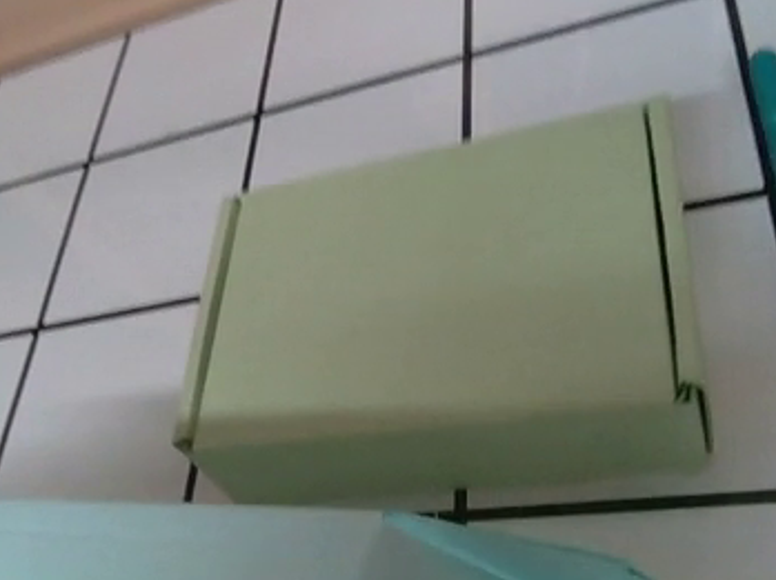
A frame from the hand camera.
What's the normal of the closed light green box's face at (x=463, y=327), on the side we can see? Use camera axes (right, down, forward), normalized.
x=-0.36, y=-0.53, z=-0.77
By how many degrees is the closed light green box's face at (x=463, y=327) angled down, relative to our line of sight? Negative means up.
-31
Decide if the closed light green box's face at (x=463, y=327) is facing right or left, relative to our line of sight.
left
